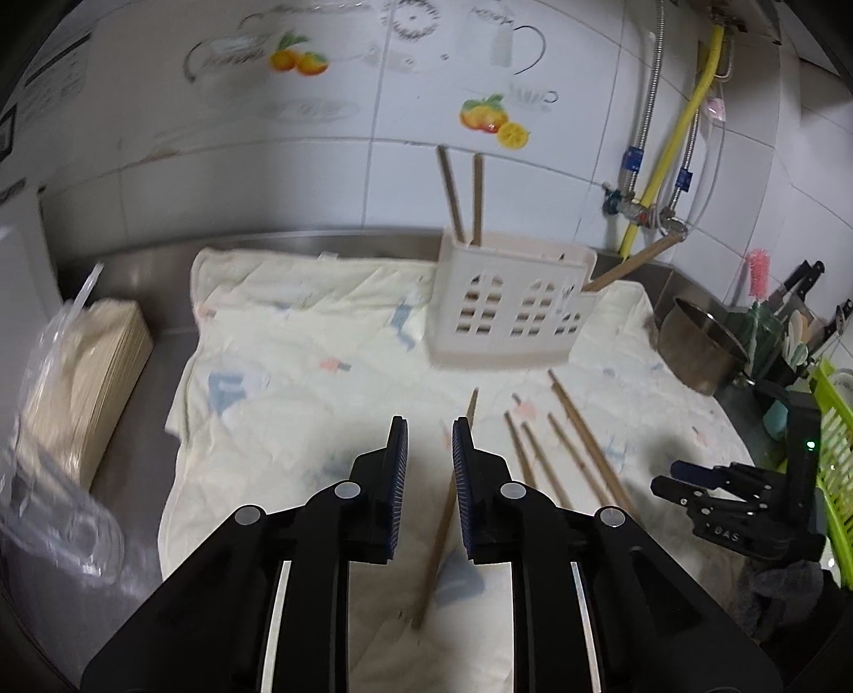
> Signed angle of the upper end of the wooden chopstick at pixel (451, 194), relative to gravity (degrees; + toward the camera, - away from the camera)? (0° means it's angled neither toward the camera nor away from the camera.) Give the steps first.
Ends: upper (440, 145); lower (461, 243)
Axis, lower to upper (right, down, forward): x=-0.22, y=-0.60, z=-0.77
Up: x=0.15, y=-0.78, z=-0.61
Result: 17
